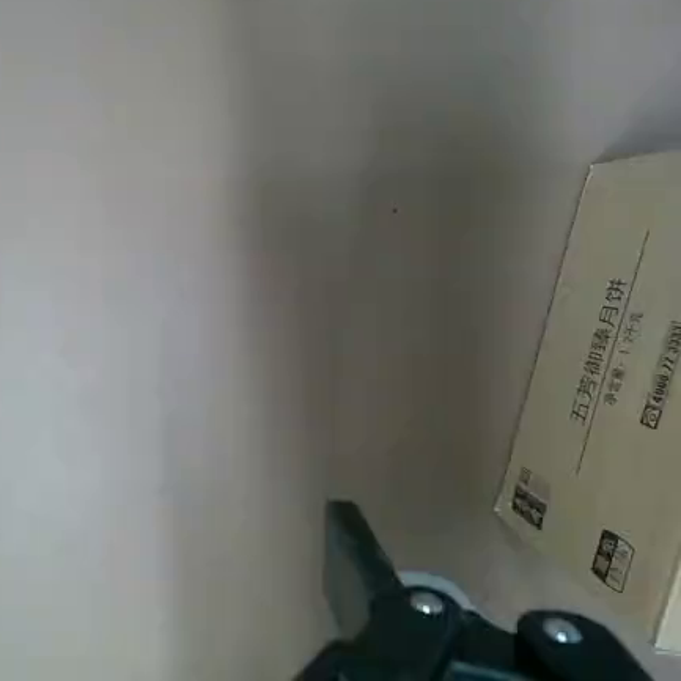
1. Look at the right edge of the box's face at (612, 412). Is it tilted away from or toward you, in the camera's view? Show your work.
Normal (right, down, forward): (-0.96, -0.20, -0.21)
Result: toward me
